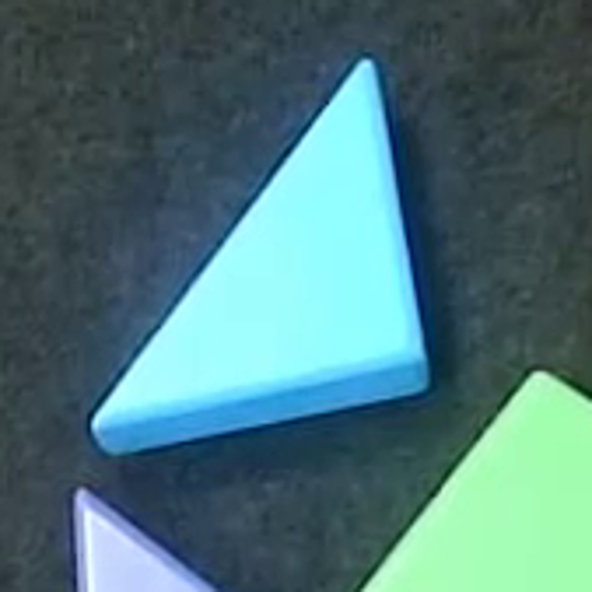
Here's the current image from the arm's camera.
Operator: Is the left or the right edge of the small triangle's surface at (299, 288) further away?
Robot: Left.
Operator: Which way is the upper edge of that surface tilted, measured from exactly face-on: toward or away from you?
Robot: Away.
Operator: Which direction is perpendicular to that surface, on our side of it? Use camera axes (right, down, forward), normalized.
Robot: (-0.19, -0.47, -0.86)
